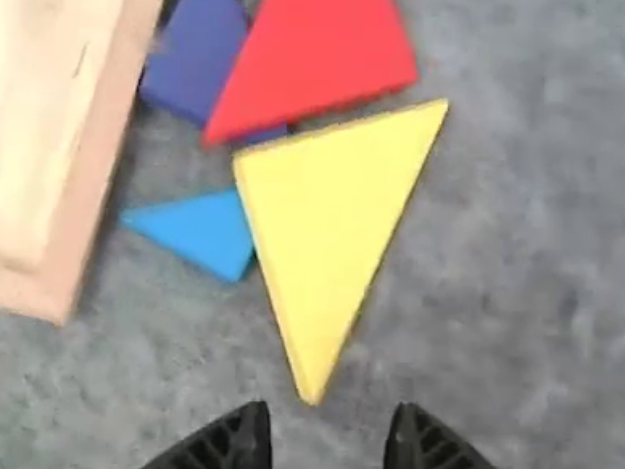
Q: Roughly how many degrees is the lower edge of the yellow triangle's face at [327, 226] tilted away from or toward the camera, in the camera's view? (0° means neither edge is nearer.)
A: Toward by 7 degrees.
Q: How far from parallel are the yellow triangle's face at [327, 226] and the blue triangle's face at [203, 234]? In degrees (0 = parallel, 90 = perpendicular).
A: 2 degrees.
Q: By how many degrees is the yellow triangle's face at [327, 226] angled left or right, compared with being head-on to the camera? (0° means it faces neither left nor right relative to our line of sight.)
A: Right by 18 degrees.
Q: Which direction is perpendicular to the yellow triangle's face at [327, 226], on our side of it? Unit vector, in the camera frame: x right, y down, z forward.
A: x=0.29, y=-0.10, z=-0.95
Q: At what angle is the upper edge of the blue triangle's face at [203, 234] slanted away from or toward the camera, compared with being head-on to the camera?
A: Away by 6 degrees.
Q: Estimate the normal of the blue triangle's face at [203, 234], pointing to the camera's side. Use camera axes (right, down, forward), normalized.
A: x=0.25, y=-0.11, z=-0.96
